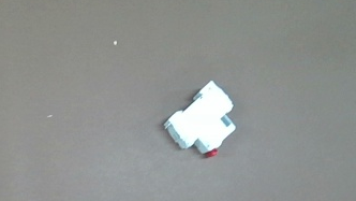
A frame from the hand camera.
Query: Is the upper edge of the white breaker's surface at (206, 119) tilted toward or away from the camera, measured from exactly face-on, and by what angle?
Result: 10° away
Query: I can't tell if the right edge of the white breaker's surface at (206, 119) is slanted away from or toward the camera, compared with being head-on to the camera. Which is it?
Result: Away
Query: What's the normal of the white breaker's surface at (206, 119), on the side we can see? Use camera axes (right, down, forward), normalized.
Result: x=0.21, y=-0.22, z=-0.95
